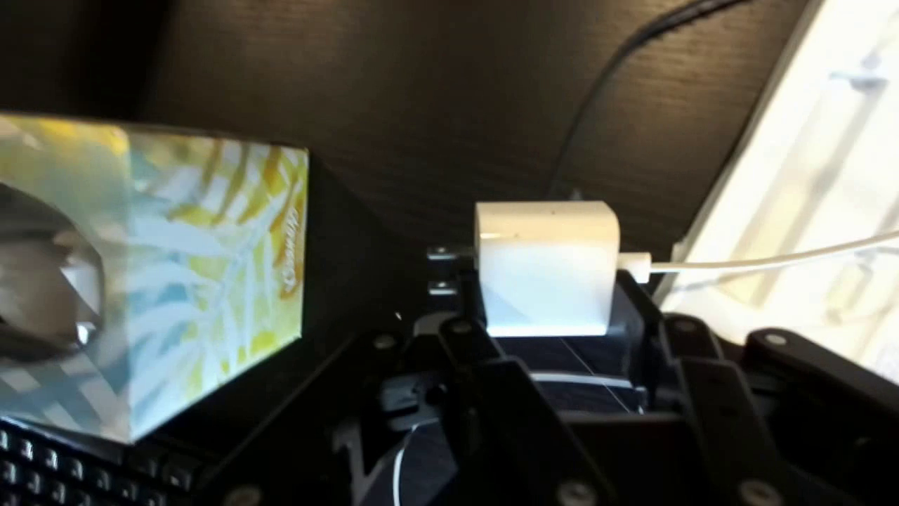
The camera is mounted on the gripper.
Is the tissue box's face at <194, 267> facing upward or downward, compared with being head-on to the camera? Down
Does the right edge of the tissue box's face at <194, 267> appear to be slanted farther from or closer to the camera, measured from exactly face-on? Farther
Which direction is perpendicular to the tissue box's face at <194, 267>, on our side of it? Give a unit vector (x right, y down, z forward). x=0.97, y=0.13, z=-0.20
